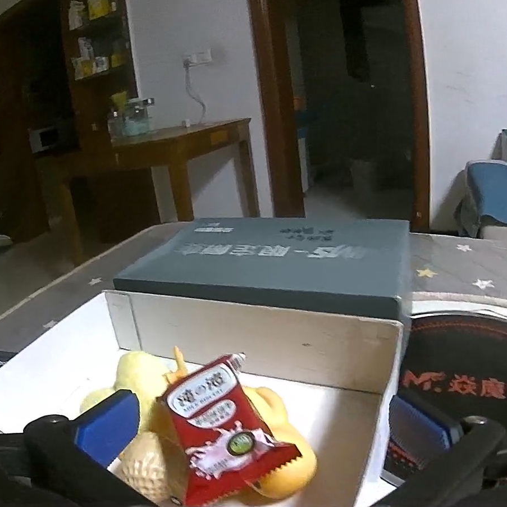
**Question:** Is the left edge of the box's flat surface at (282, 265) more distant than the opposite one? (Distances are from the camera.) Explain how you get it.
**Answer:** Normal (right, down, forward): (-0.13, -0.92, -0.36)
Result: Yes

